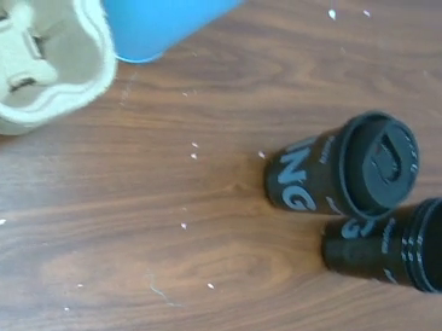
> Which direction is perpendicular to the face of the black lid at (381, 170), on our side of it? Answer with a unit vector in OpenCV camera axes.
(0.64, -0.11, -0.76)
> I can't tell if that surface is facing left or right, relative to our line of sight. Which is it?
Right
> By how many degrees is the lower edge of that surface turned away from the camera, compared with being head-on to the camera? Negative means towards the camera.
-7
